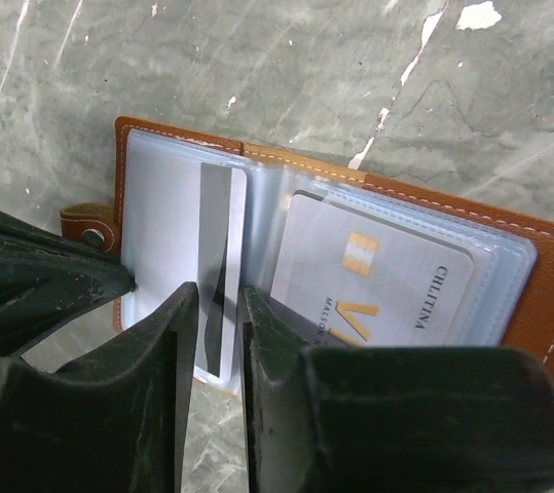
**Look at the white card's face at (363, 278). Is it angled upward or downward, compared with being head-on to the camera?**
down

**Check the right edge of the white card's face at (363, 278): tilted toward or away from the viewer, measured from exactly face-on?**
toward

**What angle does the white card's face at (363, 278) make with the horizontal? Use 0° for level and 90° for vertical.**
7 degrees

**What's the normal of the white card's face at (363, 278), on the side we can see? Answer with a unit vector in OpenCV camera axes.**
[-0.52, 0.16, -0.84]

